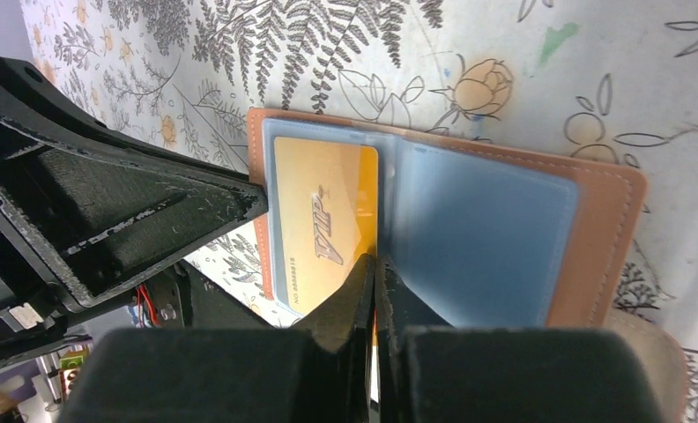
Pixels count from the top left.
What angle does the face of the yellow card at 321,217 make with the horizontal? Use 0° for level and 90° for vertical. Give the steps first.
Normal (right, down, forward): (-0.66, 0.23, -0.71)
Up: (-0.67, 0.25, -0.70)
Result: 1°
